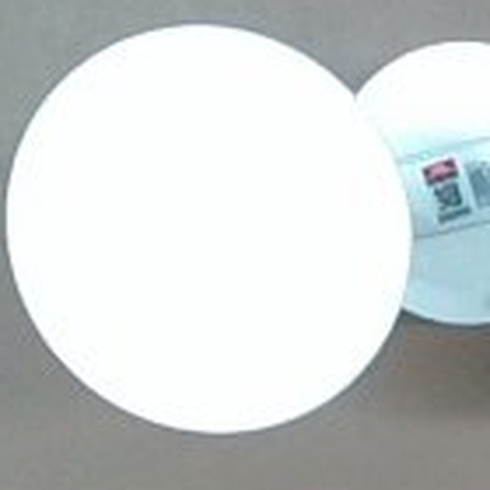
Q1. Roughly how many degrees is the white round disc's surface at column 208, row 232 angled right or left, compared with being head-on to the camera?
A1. left by 10 degrees

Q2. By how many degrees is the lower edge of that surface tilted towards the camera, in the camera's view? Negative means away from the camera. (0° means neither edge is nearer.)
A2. -2

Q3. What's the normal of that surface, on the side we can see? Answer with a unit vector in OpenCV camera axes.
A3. x=-0.16, y=0.04, z=-0.99

